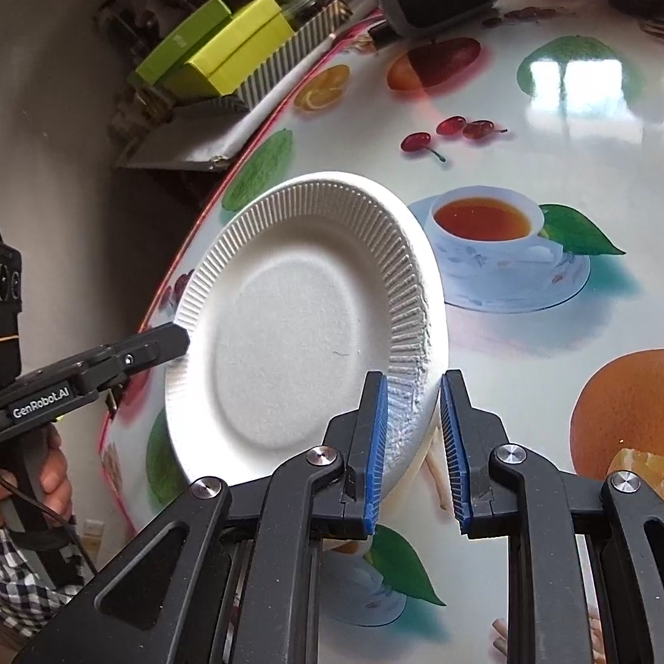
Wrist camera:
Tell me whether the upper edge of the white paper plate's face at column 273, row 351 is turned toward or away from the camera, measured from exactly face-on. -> away from the camera
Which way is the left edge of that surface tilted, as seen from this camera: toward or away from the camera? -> away from the camera
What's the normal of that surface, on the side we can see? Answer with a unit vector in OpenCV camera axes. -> (-0.60, -0.22, -0.77)
